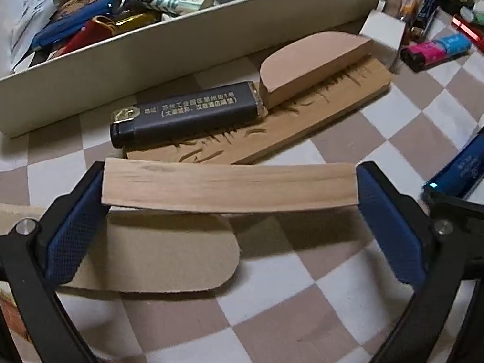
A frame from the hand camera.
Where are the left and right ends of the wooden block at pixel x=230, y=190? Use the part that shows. x=103, y=178 and x=357, y=187
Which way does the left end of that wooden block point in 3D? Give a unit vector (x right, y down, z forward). [-1.00, -0.03, -0.09]
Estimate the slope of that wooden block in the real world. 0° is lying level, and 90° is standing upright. 4°
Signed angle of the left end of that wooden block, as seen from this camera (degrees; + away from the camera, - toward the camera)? -4
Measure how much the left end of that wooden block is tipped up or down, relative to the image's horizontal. Up by 2°
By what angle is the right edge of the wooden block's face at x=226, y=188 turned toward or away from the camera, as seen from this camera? Away by 3°
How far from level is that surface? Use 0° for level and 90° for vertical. 10°
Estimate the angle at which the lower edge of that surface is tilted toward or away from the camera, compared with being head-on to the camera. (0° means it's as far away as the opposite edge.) Toward by 10°
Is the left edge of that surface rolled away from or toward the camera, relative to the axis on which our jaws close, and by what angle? Toward by 3°
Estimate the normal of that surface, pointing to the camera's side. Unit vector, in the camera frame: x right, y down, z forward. [0.10, -0.21, -0.97]
